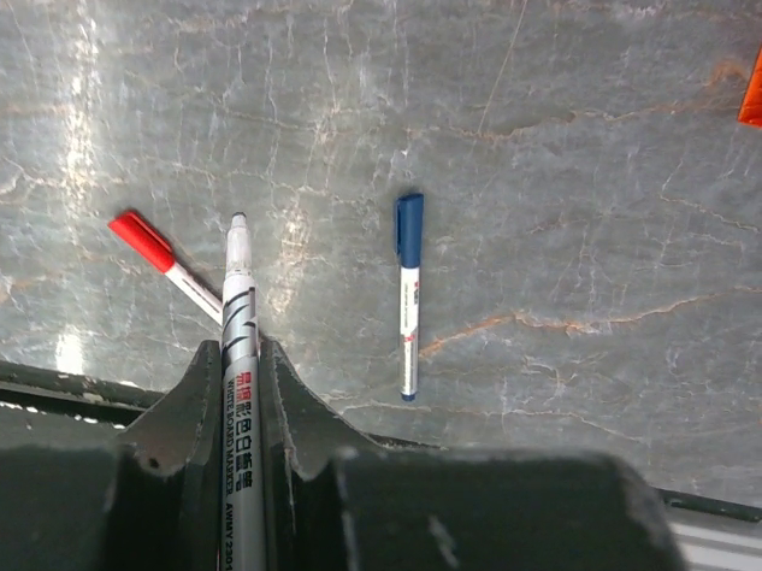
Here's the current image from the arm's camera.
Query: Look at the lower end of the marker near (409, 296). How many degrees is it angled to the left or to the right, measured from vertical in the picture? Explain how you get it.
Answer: Ends: lower (410, 400); upper (408, 193)
Result: To the right by 1°
